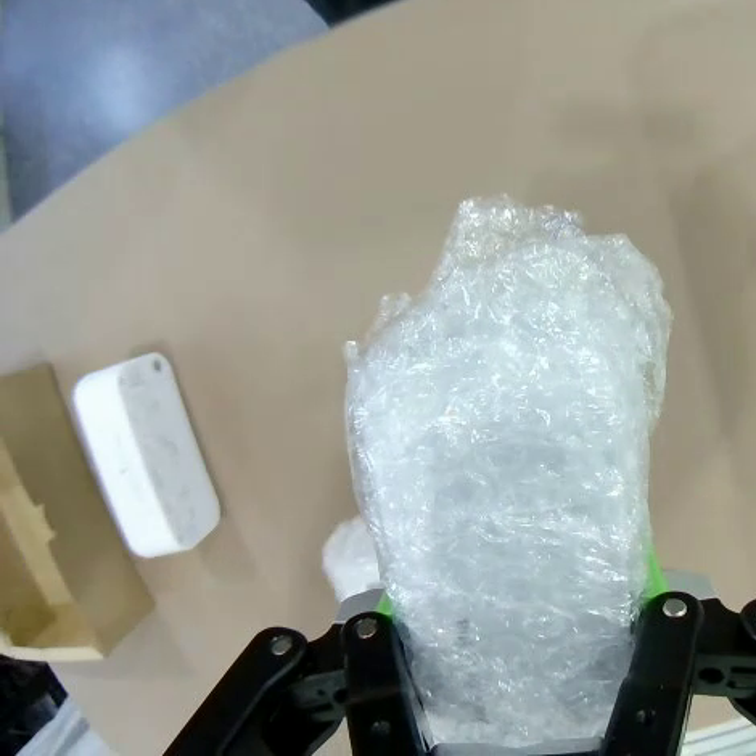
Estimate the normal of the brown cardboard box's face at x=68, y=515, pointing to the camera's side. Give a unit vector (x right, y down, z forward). (0.90, -0.29, -0.34)
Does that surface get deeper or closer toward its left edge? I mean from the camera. Closer.
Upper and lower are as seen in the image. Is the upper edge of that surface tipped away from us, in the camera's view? Yes.
